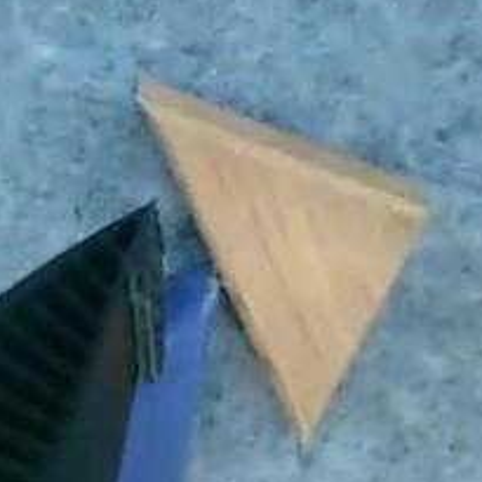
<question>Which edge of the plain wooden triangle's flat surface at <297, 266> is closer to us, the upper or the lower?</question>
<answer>Upper.</answer>
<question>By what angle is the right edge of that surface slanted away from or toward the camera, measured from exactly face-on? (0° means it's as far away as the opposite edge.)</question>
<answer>Away by 6°.</answer>
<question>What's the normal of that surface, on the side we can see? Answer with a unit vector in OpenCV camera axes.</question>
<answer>[0.04, 0.49, -0.87]</answer>
